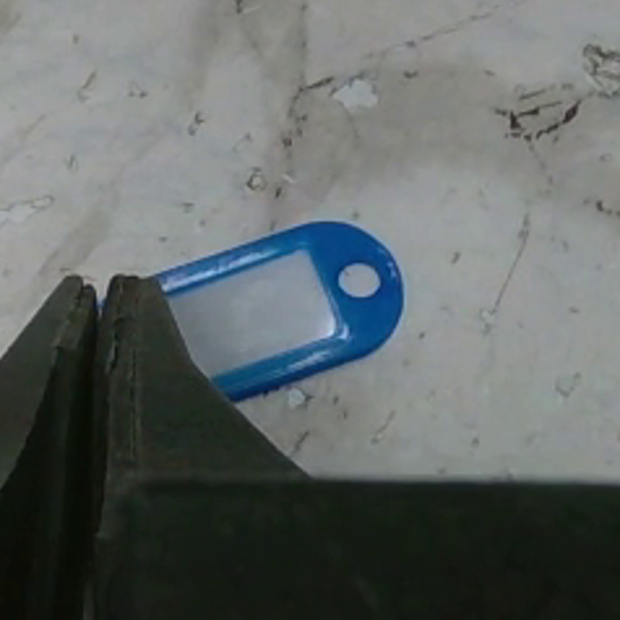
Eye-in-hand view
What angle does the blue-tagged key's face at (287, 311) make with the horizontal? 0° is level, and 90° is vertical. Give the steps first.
Normal (right, down, forward): (0.03, -0.37, -0.93)
Up: (0.01, -0.36, -0.93)
Result: 1 deg
